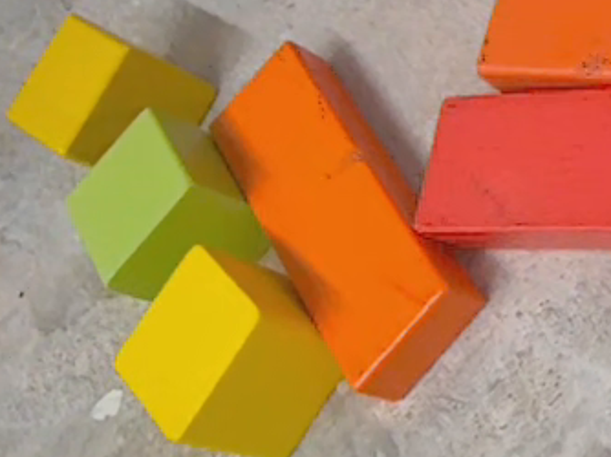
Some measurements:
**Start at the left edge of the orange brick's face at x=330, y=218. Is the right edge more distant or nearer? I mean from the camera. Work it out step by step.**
Normal (right, down, forward): (-0.71, -0.26, -0.66)
Result: Nearer

